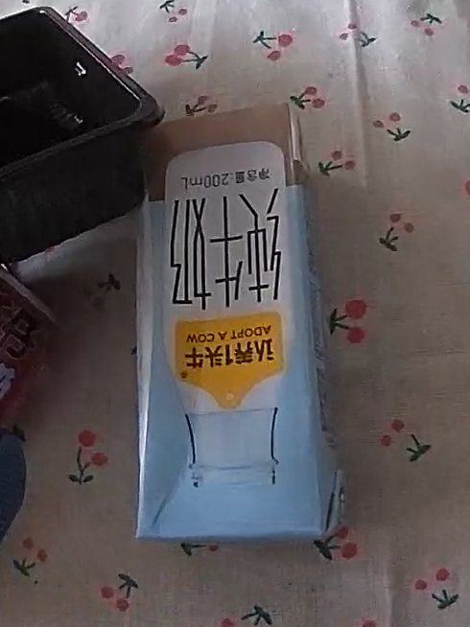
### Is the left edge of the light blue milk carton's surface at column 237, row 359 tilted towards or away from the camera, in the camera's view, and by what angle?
14 degrees away

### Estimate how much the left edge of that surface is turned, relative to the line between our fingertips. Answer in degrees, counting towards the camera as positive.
-11

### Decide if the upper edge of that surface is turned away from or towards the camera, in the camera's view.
away

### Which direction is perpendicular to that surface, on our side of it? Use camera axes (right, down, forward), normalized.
(-0.24, -0.29, -0.92)

